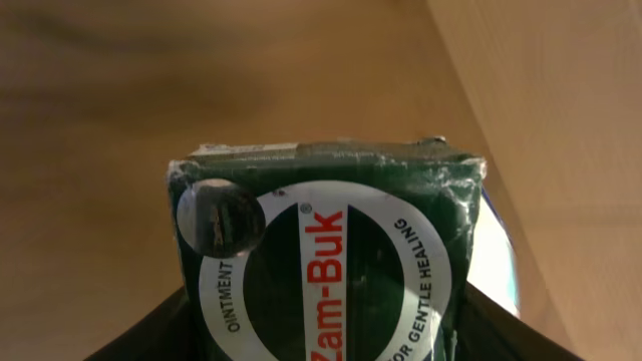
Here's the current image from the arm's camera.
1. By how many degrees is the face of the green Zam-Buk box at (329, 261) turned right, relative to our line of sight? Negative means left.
6
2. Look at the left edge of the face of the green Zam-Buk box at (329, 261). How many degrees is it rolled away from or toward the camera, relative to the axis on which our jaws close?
4° toward
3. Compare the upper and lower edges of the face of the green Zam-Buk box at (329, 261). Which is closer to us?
Upper
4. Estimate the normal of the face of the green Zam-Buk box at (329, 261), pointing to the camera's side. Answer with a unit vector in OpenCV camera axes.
[0.06, 0.26, -0.96]
